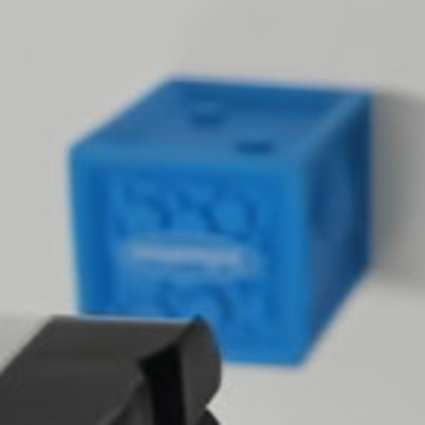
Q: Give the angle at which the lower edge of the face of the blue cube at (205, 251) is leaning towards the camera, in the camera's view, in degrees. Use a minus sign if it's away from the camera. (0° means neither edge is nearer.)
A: -25
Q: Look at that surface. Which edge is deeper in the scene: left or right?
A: left
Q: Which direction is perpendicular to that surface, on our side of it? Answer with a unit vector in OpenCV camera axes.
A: (-0.39, 0.37, -0.84)
